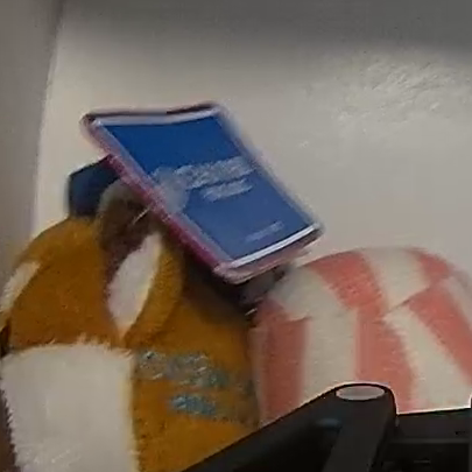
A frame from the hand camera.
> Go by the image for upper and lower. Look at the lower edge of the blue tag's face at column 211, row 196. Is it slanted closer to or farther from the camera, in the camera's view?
Closer
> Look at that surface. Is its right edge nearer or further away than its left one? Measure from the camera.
Further away
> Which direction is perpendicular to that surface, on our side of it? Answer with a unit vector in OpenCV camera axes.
x=0.60, y=-0.71, z=-0.38
